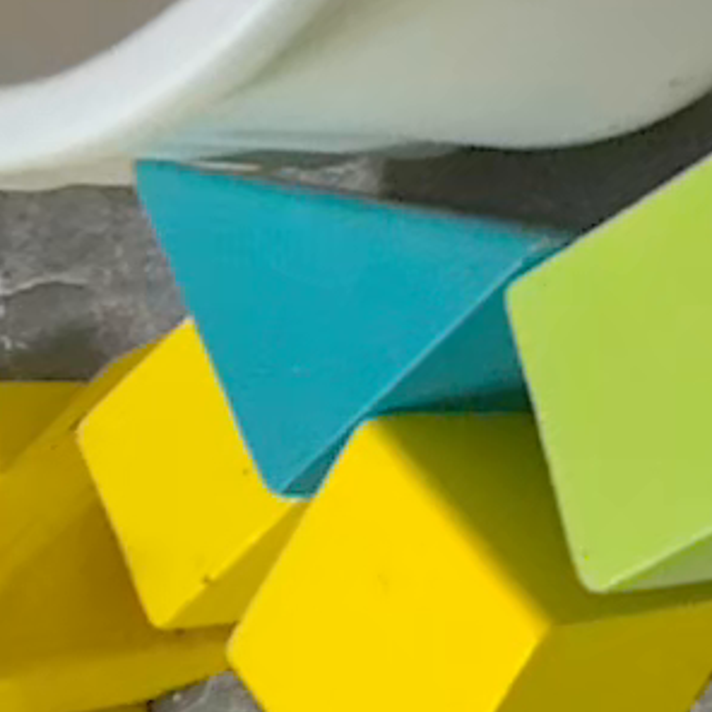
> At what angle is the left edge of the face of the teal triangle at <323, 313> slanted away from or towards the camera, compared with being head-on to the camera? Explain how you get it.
Normal (right, down, forward): x=-0.77, y=-0.05, z=-0.63
Result: 52 deg away
